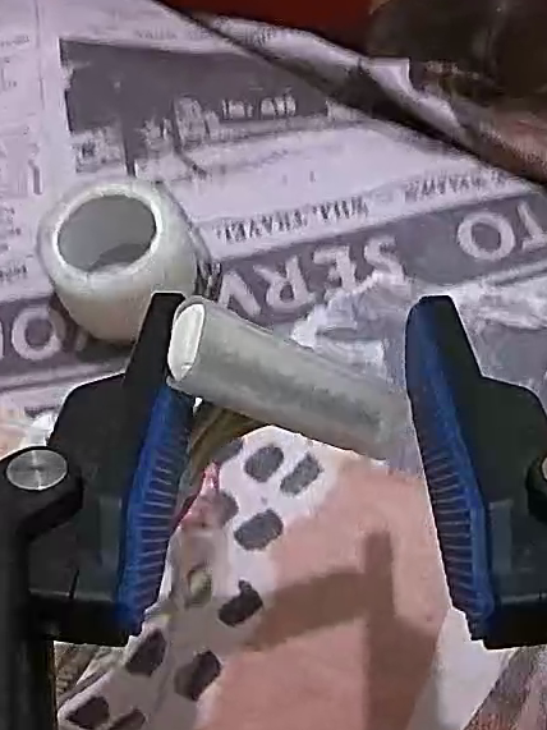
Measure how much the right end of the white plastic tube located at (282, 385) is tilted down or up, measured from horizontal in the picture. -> 22 degrees down
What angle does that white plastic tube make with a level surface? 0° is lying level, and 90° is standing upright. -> 52 degrees
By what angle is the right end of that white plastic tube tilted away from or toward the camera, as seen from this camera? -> 44 degrees away from the camera
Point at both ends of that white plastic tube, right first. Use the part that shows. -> (400, 431) and (166, 335)
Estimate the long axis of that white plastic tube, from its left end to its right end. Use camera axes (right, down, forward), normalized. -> x=0.68, y=0.30, z=0.66
